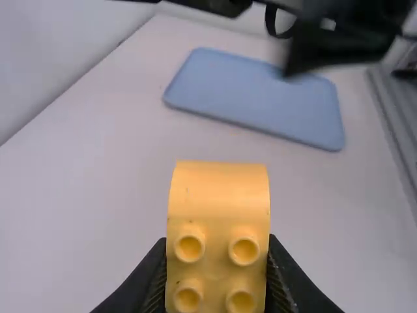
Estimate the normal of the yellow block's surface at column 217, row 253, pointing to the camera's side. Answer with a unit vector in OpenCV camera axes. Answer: (-0.01, 0.02, -1.00)
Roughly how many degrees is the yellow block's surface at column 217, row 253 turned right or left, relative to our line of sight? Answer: 2 deg right
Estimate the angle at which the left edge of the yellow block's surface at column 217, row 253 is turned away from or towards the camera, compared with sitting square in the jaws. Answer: 1 deg towards the camera
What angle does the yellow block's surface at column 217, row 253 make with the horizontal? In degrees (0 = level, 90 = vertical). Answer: 44 deg
